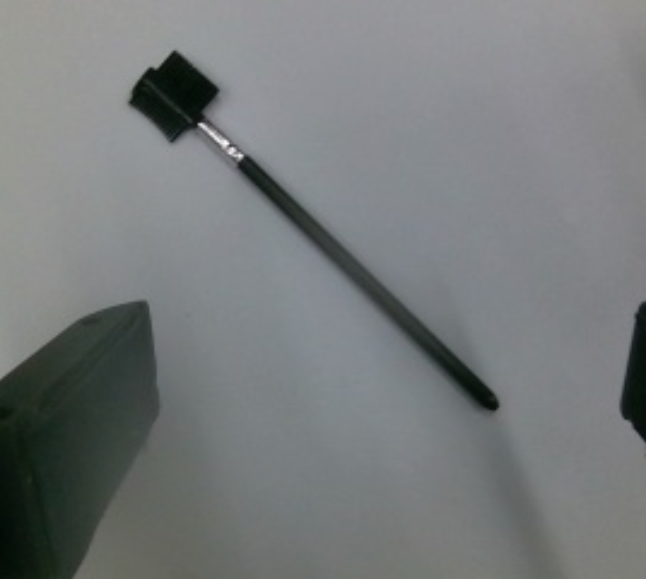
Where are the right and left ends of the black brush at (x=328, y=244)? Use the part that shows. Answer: (x=496, y=407) and (x=148, y=70)
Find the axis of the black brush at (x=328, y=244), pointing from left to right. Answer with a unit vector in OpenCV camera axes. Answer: (0.70, 0.69, -0.16)
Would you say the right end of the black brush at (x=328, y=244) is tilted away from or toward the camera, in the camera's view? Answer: Toward the camera
